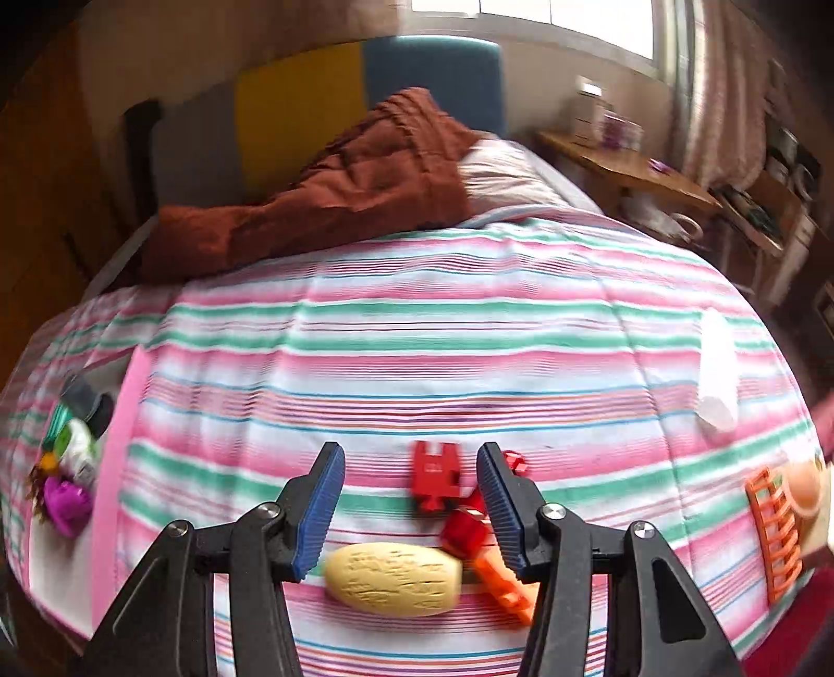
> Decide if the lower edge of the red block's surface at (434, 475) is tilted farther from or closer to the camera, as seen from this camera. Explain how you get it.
Normal (right, down, forward): x=-0.09, y=-0.74, z=-0.67
Result: Closer.
